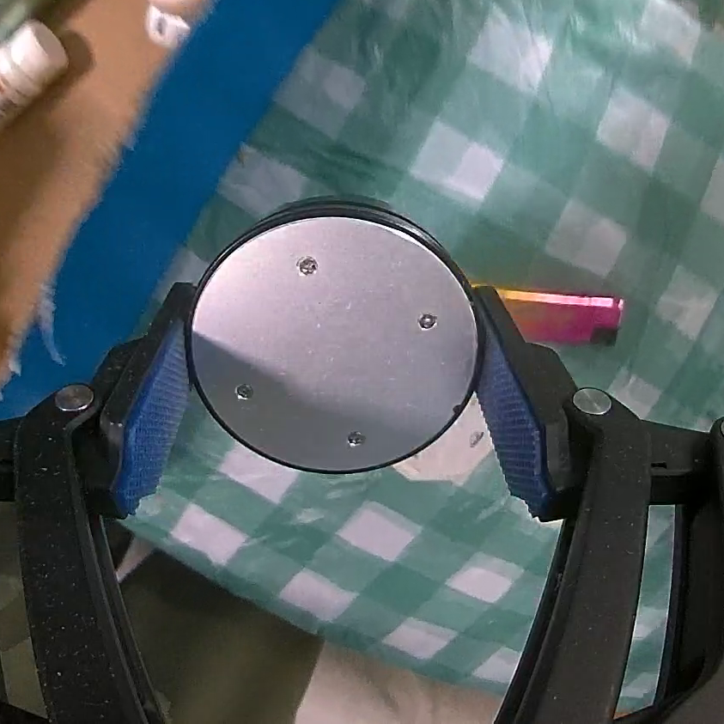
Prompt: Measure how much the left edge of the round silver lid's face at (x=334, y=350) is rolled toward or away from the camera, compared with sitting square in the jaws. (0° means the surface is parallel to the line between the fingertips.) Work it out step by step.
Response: Normal (right, down, forward): x=0.01, y=0.40, z=-0.92
Line between the fingertips: x=1.00, y=-0.01, z=0.06
Result: 3 deg away from the camera

